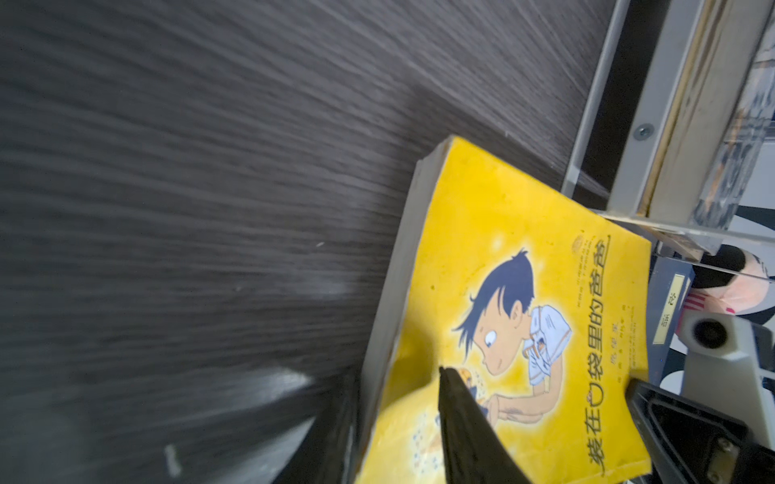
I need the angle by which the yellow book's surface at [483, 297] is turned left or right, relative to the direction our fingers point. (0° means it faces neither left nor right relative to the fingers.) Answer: 33 degrees right
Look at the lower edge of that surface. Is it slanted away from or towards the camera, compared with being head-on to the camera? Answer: away
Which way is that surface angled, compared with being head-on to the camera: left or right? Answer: right
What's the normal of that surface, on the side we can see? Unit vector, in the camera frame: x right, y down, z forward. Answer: [0.51, 0.17, -0.85]
